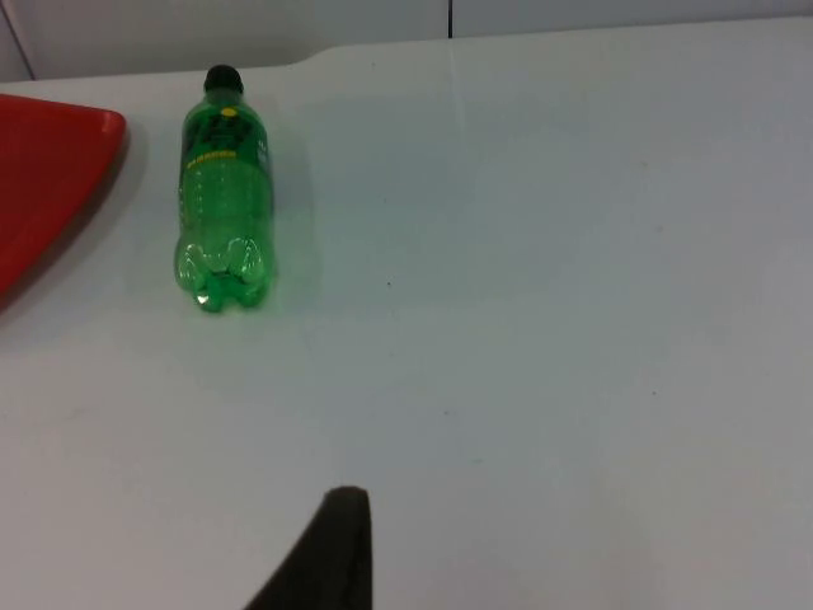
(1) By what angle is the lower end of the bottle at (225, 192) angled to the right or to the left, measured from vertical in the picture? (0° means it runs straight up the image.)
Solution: 2° to the left
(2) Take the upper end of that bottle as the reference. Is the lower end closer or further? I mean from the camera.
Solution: closer
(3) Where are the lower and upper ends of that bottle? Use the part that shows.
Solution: (221, 311) and (228, 65)
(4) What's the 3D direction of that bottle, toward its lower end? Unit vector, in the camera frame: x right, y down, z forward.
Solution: [0.10, 0.82, -0.57]
